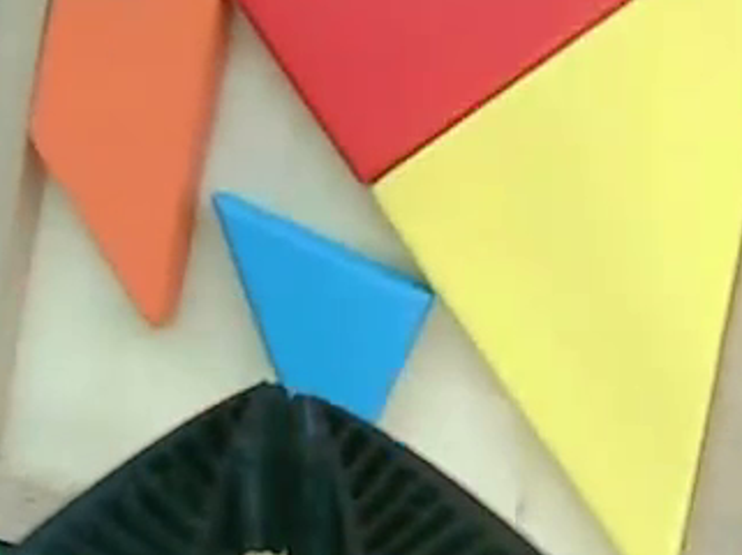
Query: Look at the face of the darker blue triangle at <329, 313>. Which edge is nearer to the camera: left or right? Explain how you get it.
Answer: Normal (right, down, forward): (-0.27, 0.09, -0.96)
Result: The right edge
